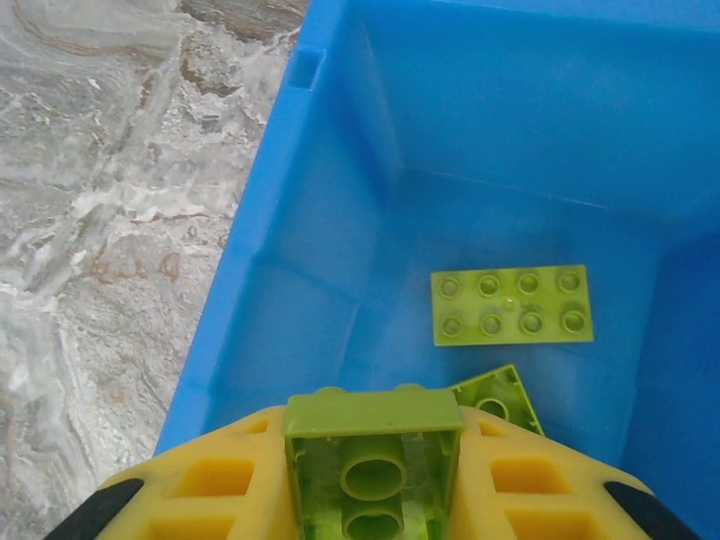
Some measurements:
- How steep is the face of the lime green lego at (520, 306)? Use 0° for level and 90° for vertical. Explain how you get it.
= Normal (right, down, forward): (-0.19, -0.21, -0.96)
Up: (-0.22, -0.19, -0.96)
Result: 2°
